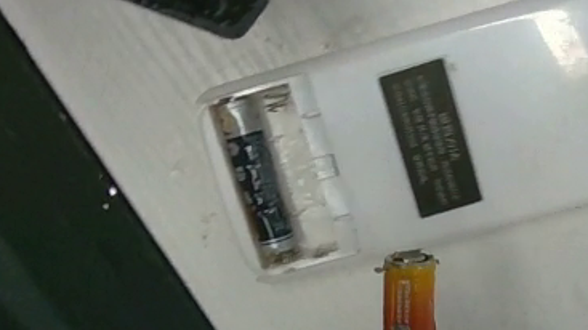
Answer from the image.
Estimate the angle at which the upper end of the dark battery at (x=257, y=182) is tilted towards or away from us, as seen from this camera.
Towards by 5°.

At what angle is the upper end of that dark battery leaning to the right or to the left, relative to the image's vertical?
Left by 16°.

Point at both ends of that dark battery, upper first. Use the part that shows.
(x=233, y=98) and (x=281, y=262)

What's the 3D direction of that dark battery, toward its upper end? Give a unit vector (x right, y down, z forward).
[-0.26, -0.96, -0.07]

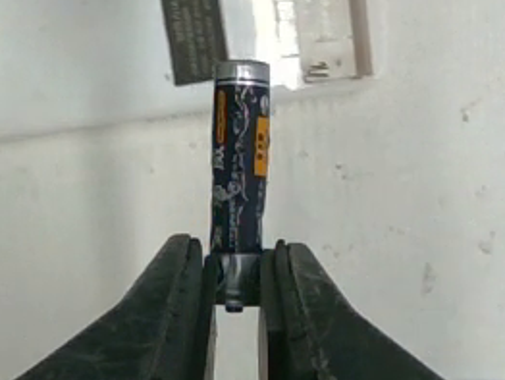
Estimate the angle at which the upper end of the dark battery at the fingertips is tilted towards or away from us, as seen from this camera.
0°.

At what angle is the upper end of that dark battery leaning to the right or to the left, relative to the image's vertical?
Right by 1°.

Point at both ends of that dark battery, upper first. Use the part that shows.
(x=241, y=62) and (x=235, y=309)

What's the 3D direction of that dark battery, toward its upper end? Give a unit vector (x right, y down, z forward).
[0.02, -1.00, 0.00]

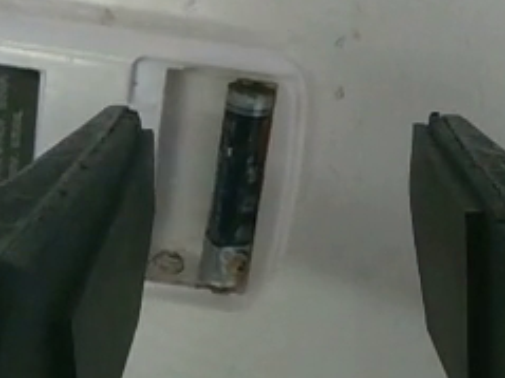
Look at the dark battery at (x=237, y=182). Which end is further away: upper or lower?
Lower.

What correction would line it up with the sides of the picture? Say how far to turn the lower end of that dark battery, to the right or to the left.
Turn it right by 8°.

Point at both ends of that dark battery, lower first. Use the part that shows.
(x=223, y=289) and (x=251, y=79)

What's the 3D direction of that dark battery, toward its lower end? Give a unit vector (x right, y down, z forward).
[-0.13, 0.92, 0.37]

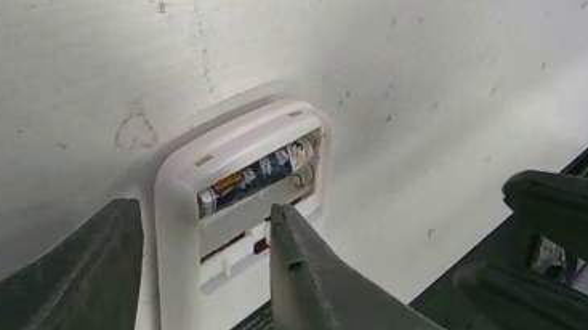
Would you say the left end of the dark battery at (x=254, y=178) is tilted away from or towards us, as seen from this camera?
Towards.

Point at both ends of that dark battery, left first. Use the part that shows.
(x=196, y=207) and (x=312, y=148)

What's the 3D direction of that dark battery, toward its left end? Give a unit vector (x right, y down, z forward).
[-0.62, 0.32, -0.72]

